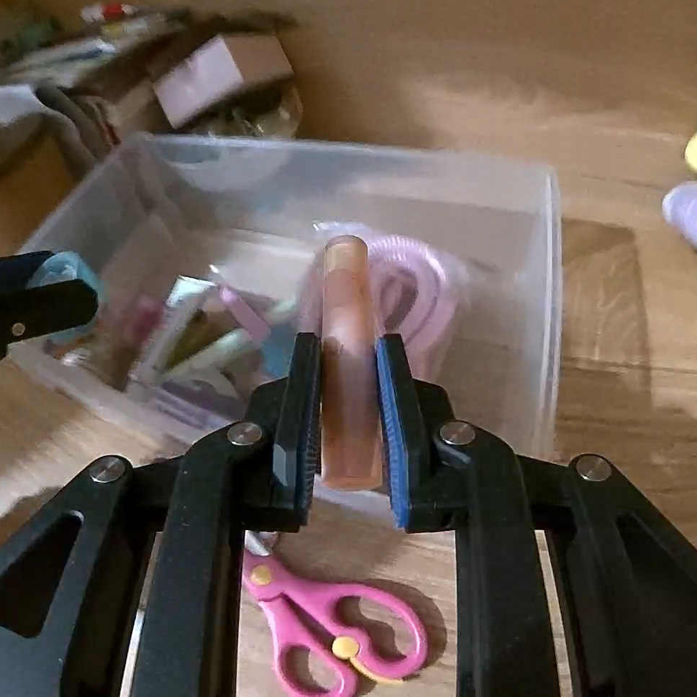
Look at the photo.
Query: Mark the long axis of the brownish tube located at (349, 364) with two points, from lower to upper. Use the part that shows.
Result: (353, 491) and (345, 236)
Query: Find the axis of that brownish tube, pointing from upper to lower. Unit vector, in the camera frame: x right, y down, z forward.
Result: [0.02, 0.84, -0.54]
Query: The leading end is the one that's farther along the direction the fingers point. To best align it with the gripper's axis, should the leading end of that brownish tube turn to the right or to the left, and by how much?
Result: turn it 1° to the right
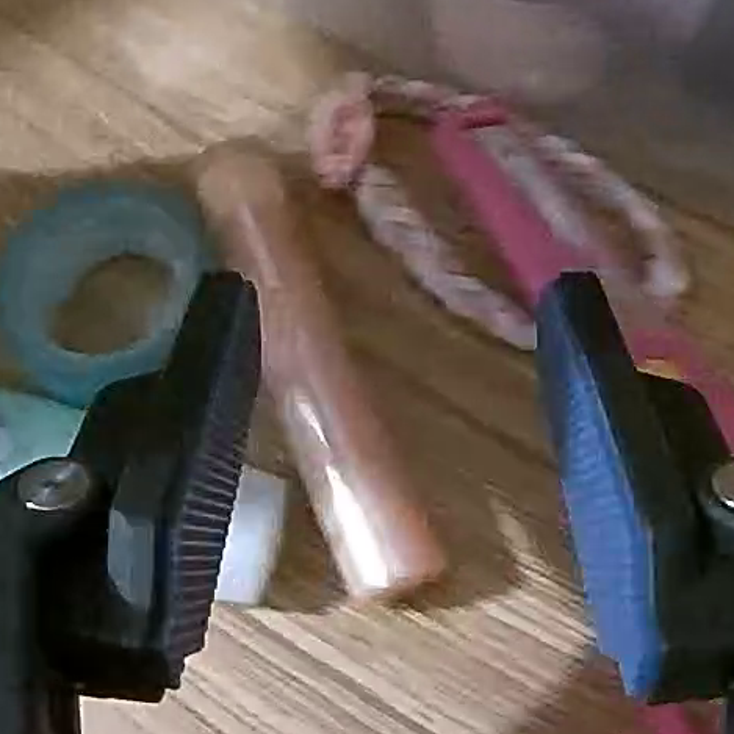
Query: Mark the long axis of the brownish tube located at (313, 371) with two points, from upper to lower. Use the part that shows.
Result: (233, 142) and (401, 597)
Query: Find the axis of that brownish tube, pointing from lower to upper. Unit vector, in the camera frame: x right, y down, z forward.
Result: [-0.34, -0.88, 0.34]
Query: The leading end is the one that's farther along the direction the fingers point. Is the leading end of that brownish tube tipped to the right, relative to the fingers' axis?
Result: no
